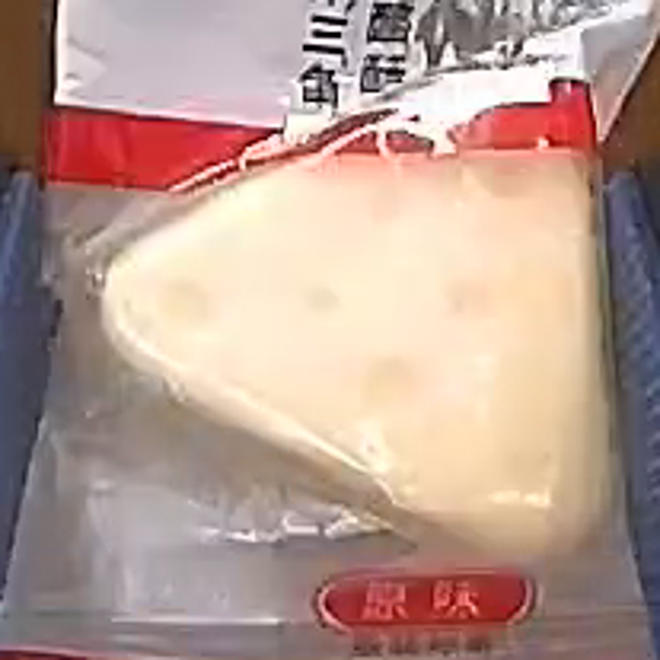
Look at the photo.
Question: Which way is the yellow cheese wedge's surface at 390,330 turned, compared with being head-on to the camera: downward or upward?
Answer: up

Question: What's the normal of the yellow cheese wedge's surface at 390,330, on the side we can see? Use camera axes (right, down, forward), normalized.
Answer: [-0.01, -0.32, -0.95]

